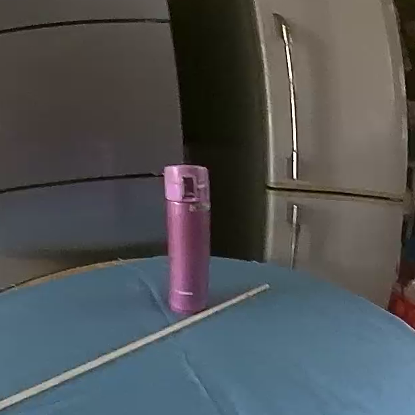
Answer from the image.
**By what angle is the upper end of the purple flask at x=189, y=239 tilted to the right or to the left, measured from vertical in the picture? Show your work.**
Ends: upper x=186, y=165; lower x=188, y=313
Result: 1 degree left

